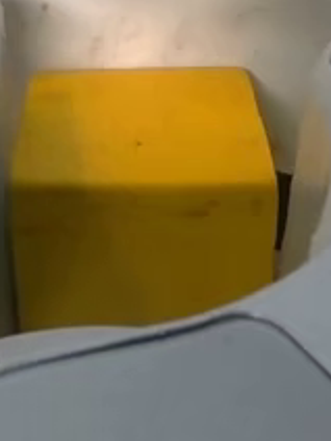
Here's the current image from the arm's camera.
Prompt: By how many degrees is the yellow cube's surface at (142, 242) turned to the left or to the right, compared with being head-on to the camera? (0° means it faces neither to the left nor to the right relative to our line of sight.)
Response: 2° right

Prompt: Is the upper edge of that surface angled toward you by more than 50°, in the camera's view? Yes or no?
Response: no

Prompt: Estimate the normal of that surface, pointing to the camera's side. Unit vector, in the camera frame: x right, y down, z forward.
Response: x=0.05, y=0.48, z=-0.88

